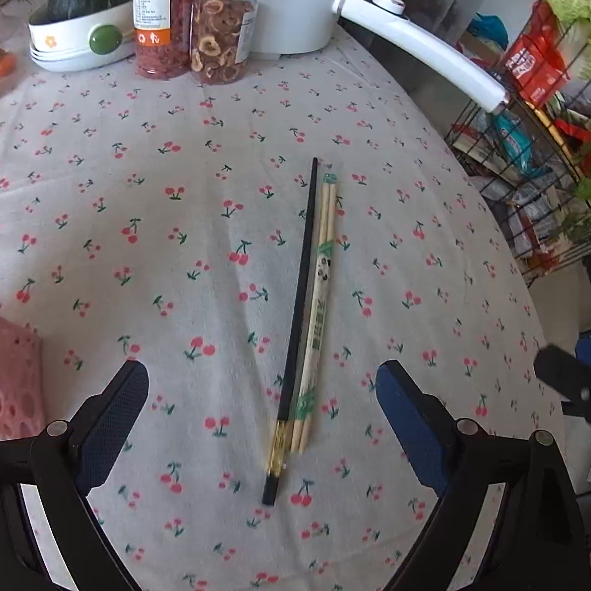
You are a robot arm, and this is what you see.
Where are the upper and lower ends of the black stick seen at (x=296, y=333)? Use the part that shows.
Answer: (x=315, y=157) and (x=267, y=505)
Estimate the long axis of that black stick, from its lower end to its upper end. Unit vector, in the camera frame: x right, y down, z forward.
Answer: [0.12, -0.92, 0.38]
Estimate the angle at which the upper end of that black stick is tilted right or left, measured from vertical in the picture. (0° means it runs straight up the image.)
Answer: right by 8 degrees
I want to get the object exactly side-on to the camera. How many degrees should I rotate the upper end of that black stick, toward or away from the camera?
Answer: turn it toward the camera by 22 degrees
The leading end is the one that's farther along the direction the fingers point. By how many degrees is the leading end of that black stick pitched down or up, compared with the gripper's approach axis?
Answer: up by 50 degrees
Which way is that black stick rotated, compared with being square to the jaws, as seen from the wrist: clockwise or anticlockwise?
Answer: clockwise
